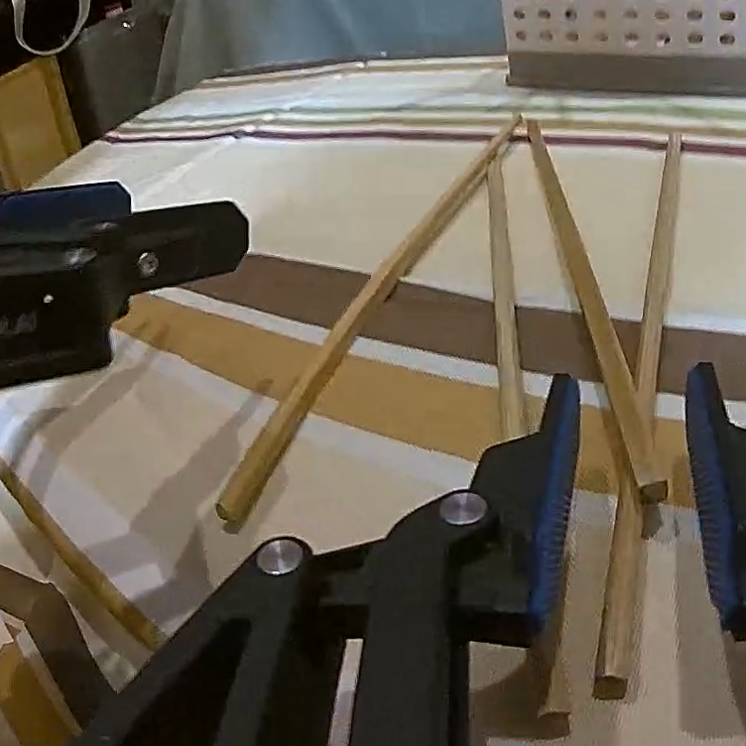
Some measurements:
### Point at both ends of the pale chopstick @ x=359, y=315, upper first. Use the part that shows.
x=518, y=121 and x=220, y=519

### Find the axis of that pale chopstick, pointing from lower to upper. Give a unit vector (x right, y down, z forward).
[0.46, -0.69, 0.56]

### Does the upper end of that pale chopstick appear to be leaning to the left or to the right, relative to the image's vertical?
Right

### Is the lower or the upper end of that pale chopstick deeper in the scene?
Upper

